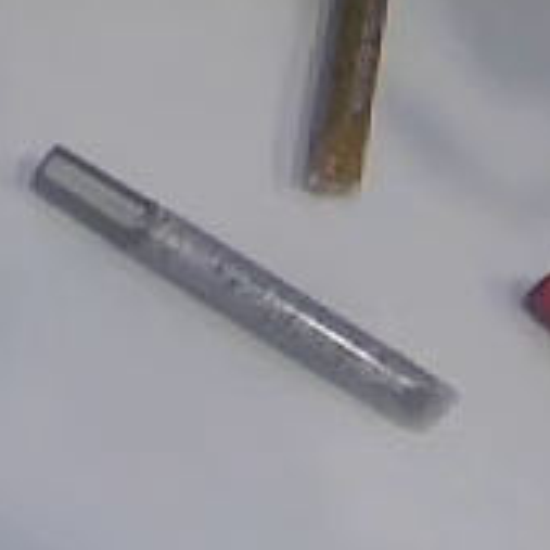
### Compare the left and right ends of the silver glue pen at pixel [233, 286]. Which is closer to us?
The left end

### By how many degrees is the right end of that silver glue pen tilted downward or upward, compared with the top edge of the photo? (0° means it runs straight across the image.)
32° downward

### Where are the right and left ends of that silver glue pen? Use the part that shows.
[440, 415] and [38, 164]

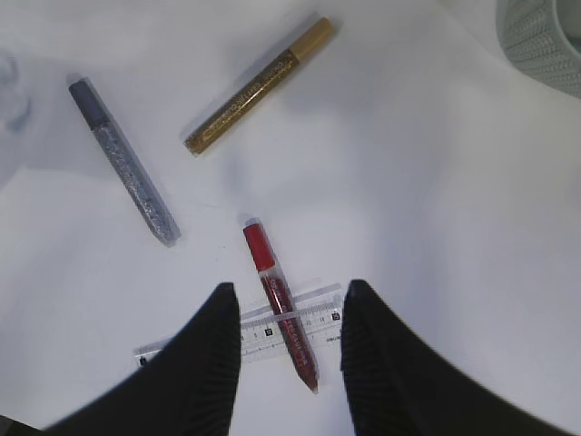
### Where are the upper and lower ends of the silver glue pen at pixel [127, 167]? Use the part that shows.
[74, 82] and [175, 243]

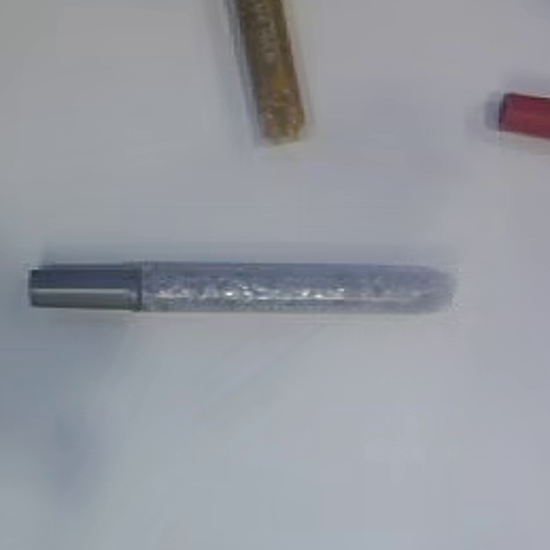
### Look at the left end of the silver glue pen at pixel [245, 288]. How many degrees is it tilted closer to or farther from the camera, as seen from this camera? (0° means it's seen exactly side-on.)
1° closer to the camera

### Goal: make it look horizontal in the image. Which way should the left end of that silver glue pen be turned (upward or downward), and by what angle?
0°

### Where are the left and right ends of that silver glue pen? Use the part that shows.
[30, 286] and [453, 289]

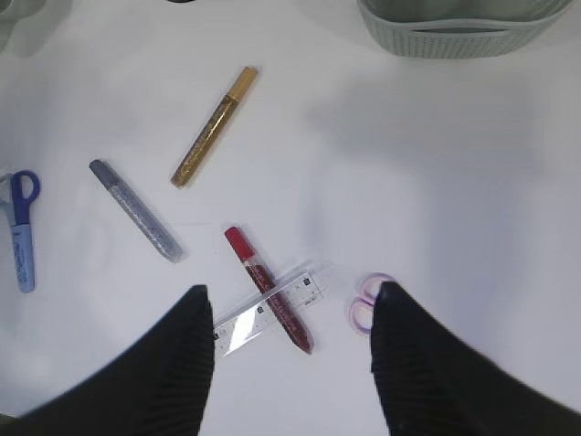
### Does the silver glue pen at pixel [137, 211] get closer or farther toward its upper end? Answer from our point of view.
Farther

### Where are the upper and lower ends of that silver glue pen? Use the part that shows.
[93, 160] and [179, 260]

